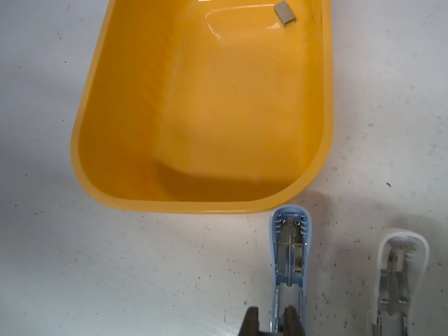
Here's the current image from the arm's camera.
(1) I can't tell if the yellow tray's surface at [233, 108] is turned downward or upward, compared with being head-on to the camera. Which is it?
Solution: Upward
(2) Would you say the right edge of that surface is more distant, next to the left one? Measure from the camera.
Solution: No
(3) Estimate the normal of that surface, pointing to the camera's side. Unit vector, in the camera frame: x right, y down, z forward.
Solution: x=-0.31, y=-0.35, z=-0.89
